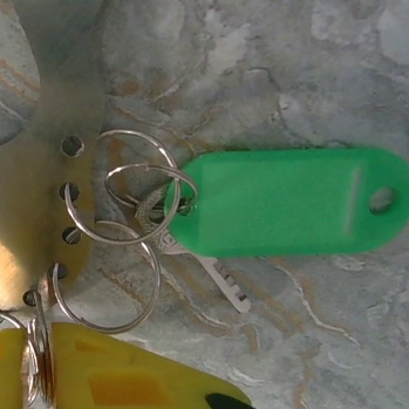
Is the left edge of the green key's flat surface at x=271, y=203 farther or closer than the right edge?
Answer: closer
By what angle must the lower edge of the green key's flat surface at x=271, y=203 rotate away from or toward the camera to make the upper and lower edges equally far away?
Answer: turn it toward the camera by 19 degrees
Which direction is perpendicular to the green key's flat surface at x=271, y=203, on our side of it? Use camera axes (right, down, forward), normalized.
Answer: (0.28, 0.30, -0.91)
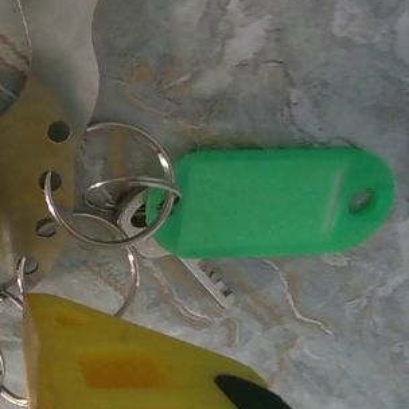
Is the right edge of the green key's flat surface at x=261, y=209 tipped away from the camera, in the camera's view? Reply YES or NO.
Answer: YES
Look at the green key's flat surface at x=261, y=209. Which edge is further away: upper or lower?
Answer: lower
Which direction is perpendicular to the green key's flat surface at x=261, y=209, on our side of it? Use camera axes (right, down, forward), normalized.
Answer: (0.41, 0.42, -0.81)
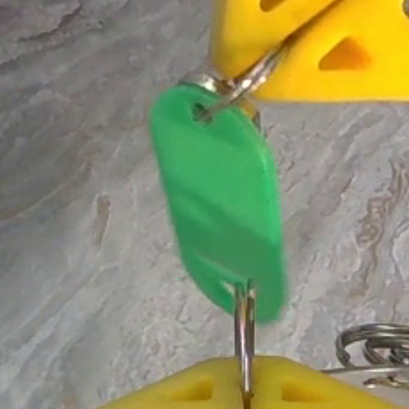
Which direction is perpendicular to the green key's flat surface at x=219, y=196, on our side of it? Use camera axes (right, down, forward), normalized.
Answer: (-0.57, 0.58, -0.58)
